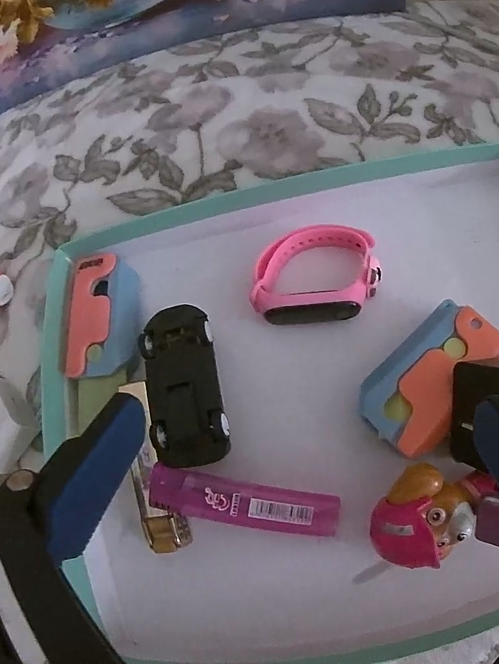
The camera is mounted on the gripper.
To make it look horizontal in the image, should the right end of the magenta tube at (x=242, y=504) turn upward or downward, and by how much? Turn it up by 10 deg
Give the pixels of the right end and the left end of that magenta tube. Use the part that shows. (x=339, y=517) and (x=146, y=483)
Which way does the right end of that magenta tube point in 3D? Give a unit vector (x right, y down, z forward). x=0.98, y=0.20, z=-0.02
